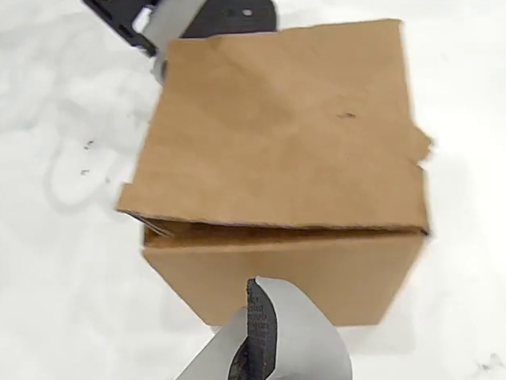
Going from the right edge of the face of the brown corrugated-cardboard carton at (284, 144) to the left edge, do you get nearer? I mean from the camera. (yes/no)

No

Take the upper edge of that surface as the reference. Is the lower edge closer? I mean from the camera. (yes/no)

Yes

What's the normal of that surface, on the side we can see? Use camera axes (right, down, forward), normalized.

(-0.20, -0.58, -0.79)

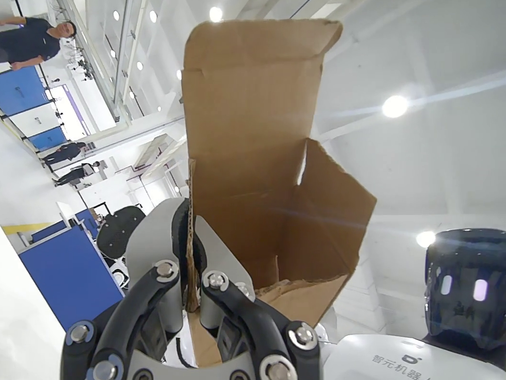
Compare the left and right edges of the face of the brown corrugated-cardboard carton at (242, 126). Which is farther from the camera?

Right

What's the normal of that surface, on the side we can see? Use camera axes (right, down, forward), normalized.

(0.36, 0.56, -0.75)

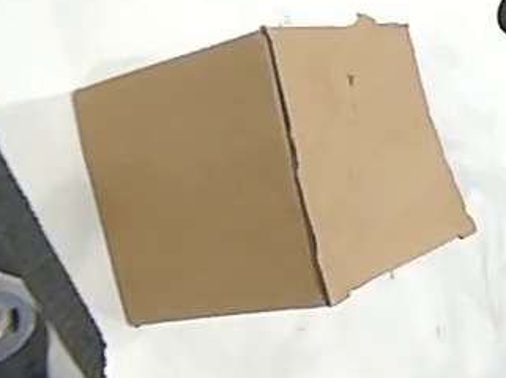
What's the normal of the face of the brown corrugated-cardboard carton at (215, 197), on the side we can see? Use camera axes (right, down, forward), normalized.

(-0.58, 0.16, -0.80)

